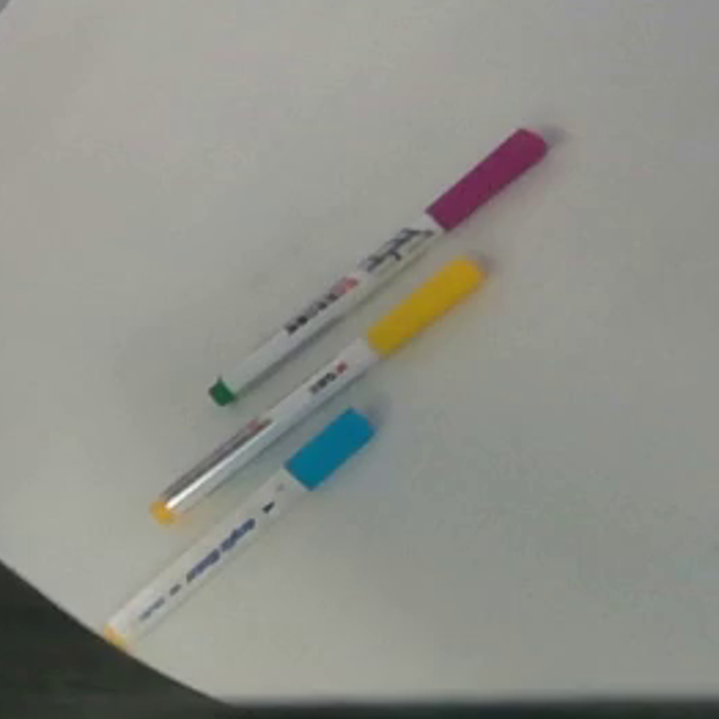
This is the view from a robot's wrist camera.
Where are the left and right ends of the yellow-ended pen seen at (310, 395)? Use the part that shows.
(155, 515) and (476, 265)
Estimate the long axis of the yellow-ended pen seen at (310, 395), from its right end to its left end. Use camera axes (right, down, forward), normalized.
(-0.76, 0.65, 0.10)
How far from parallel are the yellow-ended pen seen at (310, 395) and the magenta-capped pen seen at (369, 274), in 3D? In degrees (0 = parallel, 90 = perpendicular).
1 degree
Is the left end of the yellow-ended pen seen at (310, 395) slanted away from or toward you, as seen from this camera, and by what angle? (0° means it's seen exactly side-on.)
away by 9 degrees
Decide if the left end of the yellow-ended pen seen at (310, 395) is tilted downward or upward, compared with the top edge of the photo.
down
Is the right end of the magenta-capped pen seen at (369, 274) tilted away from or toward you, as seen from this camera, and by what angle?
toward by 2 degrees
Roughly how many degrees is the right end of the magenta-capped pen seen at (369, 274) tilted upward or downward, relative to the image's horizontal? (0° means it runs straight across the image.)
up by 39 degrees
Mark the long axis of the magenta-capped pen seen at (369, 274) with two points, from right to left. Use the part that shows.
(539, 136) and (215, 399)
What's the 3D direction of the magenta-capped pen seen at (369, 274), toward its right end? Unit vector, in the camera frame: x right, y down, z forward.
(0.76, -0.65, -0.09)
